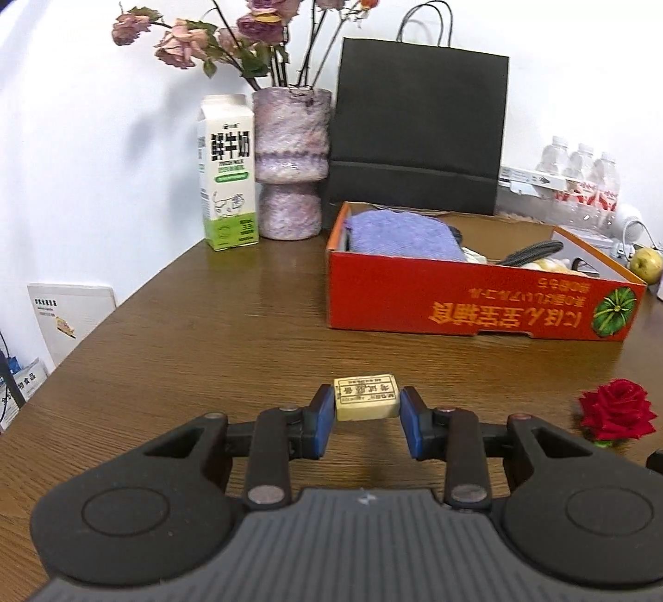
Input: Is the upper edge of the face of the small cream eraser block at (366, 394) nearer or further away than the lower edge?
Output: further away
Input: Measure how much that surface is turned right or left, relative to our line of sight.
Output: 4° left
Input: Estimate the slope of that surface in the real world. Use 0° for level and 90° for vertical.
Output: 8°
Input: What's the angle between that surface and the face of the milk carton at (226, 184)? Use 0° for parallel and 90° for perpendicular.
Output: 89°
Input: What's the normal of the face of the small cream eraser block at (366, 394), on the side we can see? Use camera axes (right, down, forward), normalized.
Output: (-0.11, -0.85, -0.52)
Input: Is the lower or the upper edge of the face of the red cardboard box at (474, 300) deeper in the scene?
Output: the lower edge
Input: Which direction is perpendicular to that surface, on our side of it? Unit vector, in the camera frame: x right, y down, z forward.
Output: (-0.10, 0.48, -0.87)
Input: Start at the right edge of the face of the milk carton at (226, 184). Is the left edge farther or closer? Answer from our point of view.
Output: closer
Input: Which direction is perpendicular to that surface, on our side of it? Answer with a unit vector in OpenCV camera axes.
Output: (0.52, 0.38, -0.77)
